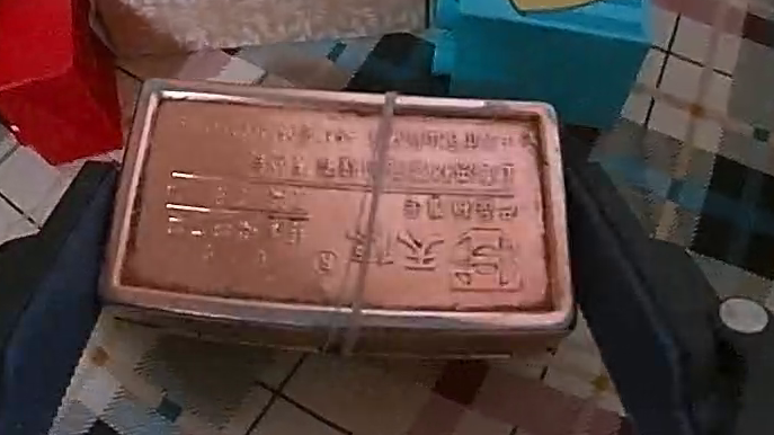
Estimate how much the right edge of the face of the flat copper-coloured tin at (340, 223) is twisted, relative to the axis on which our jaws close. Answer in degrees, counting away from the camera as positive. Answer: 0
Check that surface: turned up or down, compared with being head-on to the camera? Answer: up
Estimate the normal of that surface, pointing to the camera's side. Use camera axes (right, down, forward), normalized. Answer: x=0.06, y=-0.38, z=-0.92
